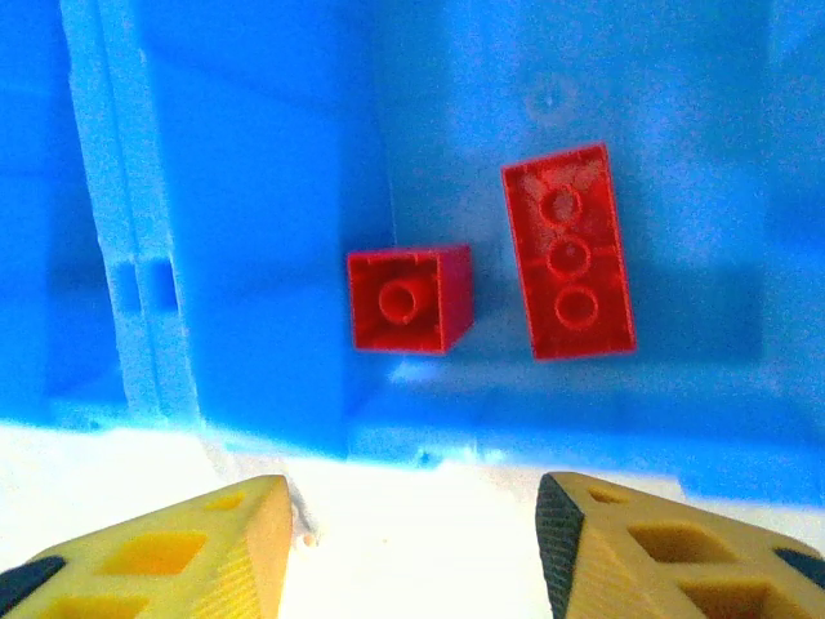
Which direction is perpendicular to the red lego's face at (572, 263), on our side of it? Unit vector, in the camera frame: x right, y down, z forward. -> x=-0.34, y=0.14, z=-0.93
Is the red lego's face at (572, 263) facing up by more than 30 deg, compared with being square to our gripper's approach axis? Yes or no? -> no
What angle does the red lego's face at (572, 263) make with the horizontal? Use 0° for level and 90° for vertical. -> 3 deg
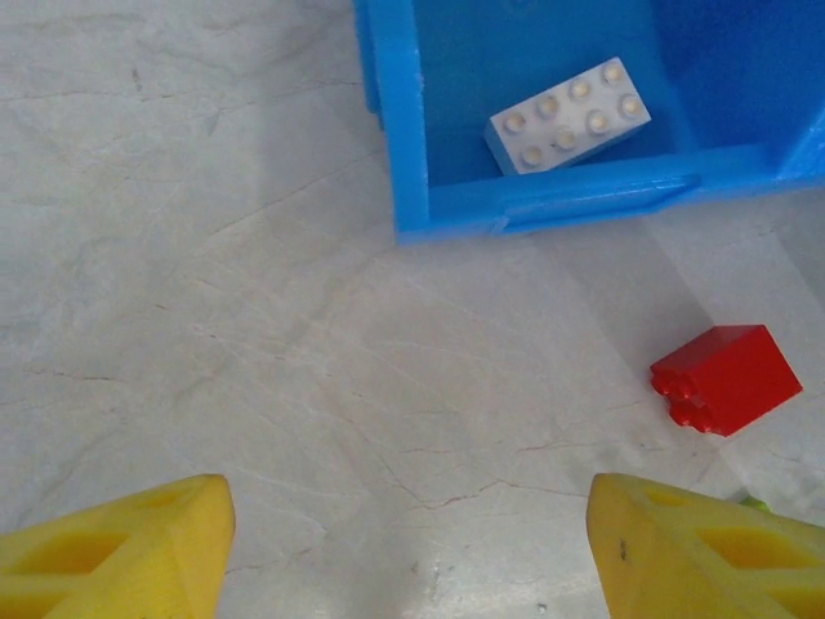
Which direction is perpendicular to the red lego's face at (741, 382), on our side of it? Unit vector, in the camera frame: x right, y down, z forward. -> x=0.02, y=-0.07, z=-1.00
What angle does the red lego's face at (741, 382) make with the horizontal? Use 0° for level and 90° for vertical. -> 2 deg
